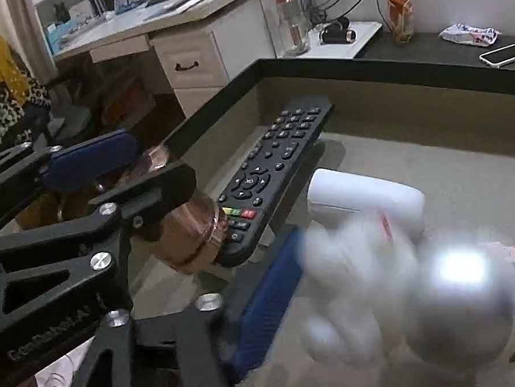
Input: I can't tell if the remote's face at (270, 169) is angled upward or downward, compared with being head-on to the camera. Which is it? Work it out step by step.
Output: Normal (right, down, forward): [-0.32, -0.72, -0.62]
Result: upward
